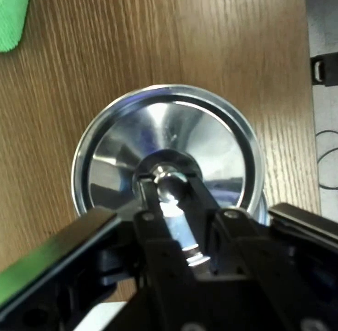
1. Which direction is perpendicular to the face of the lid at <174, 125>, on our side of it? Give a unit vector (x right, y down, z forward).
x=0.12, y=0.26, z=-0.96
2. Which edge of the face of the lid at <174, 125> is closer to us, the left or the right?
the left edge
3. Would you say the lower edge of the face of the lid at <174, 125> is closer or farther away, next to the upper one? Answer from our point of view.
farther away
